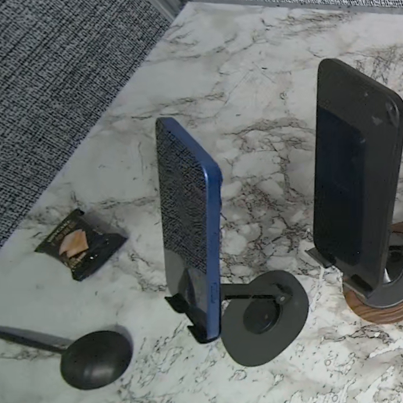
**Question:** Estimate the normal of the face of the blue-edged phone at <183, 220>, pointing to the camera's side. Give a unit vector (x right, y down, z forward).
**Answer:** x=-0.93, y=0.18, z=-0.32

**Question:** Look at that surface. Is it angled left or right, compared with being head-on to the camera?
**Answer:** left

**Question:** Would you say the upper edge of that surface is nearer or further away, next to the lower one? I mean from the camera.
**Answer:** nearer

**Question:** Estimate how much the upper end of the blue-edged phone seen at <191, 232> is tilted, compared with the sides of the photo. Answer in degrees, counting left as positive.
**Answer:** 4

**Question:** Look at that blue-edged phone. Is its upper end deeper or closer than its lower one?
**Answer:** closer

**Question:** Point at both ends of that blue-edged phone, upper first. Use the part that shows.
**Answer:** <184, 119> and <198, 343>

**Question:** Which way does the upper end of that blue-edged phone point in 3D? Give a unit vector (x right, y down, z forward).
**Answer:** x=-0.01, y=-0.89, z=-0.46

